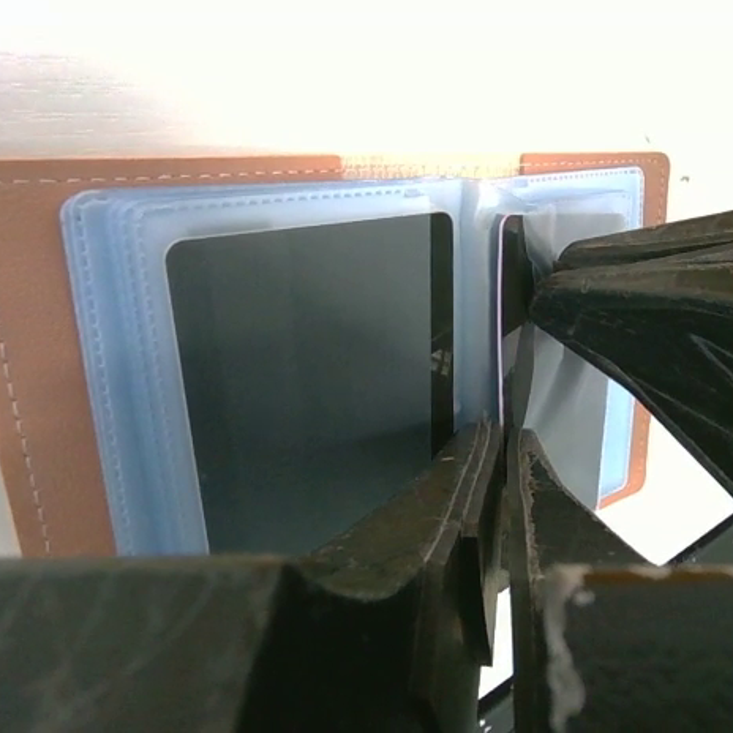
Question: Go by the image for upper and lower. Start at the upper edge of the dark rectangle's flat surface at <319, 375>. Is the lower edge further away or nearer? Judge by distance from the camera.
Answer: further away

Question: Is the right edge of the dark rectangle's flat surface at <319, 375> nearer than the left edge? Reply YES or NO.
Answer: NO

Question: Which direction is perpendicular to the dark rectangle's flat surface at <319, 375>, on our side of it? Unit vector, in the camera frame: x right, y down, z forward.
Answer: (0.48, 0.24, -0.84)

